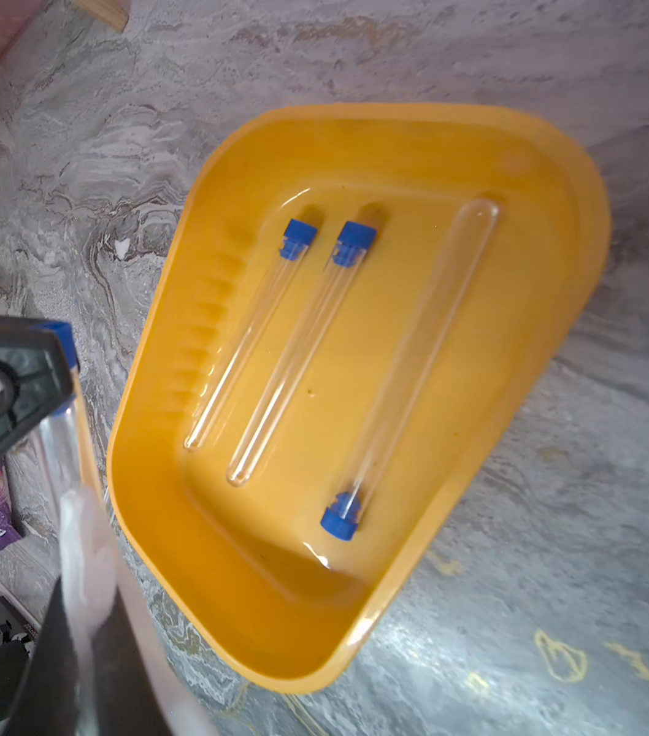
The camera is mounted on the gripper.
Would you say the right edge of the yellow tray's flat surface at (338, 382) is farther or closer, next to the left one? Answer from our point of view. closer
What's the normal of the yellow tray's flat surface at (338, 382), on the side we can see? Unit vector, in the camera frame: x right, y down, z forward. [-0.39, -0.01, -0.92]
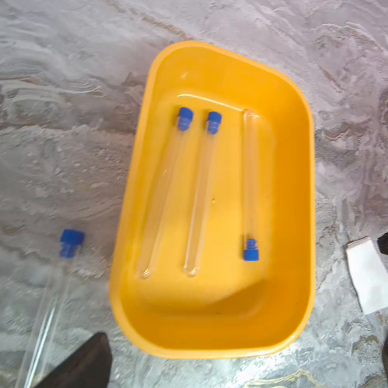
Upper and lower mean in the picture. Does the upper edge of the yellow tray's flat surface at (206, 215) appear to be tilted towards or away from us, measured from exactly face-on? away
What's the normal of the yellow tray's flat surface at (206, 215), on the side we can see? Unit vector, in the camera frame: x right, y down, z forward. [0.25, -0.22, -0.94]
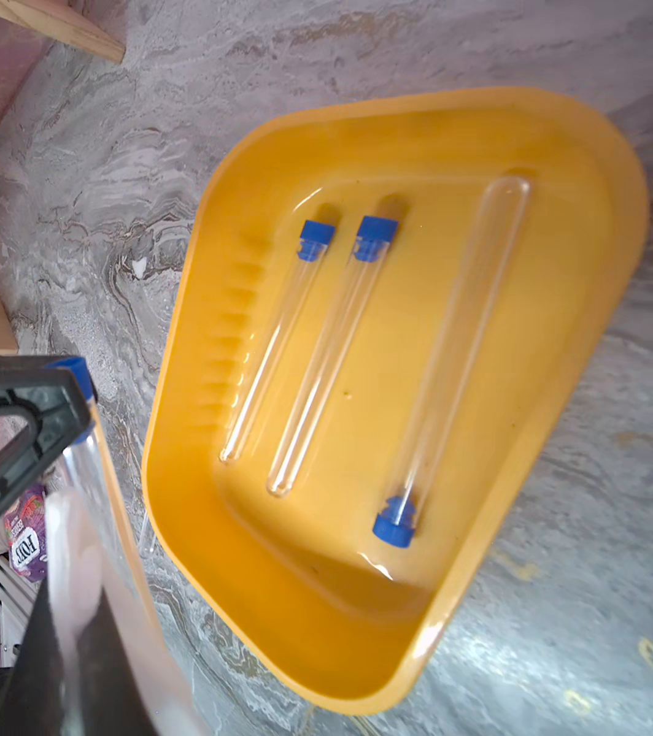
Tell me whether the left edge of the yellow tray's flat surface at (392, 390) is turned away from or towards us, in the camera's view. away
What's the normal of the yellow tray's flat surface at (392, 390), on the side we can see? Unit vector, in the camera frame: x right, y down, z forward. [-0.46, 0.04, -0.88]
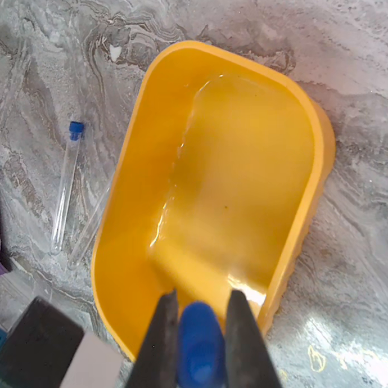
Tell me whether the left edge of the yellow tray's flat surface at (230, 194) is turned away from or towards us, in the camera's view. away
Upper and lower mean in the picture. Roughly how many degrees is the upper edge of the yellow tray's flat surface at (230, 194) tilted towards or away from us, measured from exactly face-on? towards by 9°
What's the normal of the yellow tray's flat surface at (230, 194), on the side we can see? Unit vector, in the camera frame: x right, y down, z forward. [-0.60, 0.12, -0.79]
